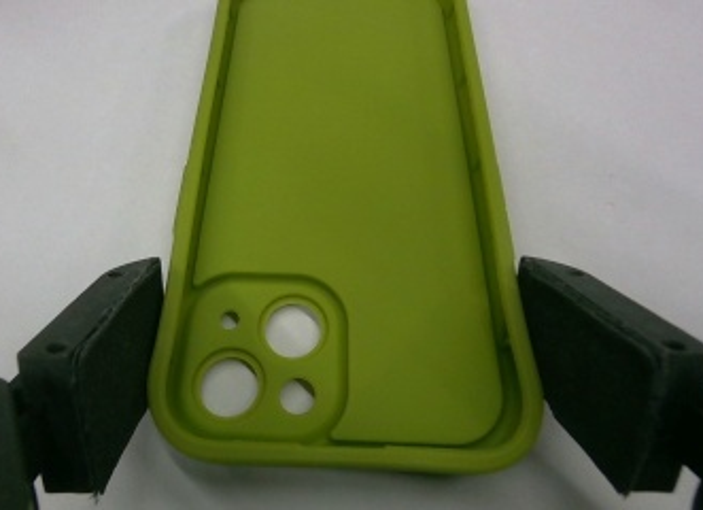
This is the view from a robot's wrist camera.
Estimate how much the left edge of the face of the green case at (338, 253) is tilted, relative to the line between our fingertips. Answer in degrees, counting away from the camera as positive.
1
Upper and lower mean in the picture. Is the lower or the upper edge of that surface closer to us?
the lower edge
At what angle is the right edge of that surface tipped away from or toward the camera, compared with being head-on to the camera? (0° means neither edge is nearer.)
5 degrees away from the camera
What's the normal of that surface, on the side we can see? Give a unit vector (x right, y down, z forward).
[0.10, -0.43, -0.90]
